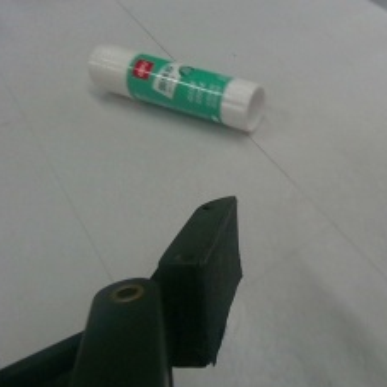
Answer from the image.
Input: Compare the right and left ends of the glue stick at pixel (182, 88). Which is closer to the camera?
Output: right
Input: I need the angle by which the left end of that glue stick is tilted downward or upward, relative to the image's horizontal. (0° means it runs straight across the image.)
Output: 17 deg up
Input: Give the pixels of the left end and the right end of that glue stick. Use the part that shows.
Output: (89, 60) and (262, 112)
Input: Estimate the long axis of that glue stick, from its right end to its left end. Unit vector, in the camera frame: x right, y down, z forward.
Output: [-0.85, -0.32, 0.43]
